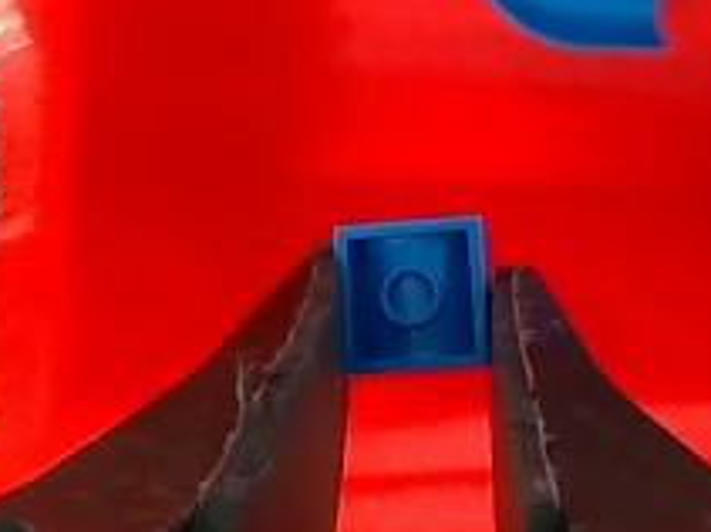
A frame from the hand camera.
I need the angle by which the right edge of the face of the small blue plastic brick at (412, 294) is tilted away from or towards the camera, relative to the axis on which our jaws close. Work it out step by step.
Normal (right, down, forward): (-0.02, -0.01, -1.00)
Line between the fingertips: (1.00, 0.01, -0.09)
Result: away by 4°
